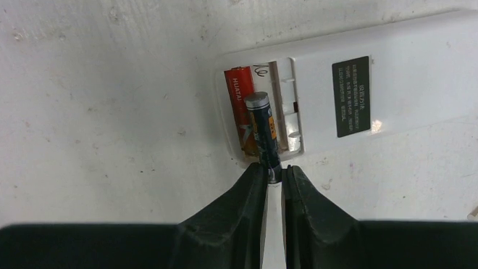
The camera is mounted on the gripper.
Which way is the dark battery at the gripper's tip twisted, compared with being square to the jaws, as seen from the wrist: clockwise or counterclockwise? CCW
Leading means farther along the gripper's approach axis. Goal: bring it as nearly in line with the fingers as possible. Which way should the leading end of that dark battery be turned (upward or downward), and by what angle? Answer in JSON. {"turn": "down", "degrees": 67}
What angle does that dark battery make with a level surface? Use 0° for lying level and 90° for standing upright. 3 degrees
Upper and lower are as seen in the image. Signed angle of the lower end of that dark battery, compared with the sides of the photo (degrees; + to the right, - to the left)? 12
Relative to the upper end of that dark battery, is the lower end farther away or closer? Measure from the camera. Farther away
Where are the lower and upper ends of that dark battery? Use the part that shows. <275, 183> and <256, 92>
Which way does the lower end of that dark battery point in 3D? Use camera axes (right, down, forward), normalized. [0.23, 0.87, 0.43]
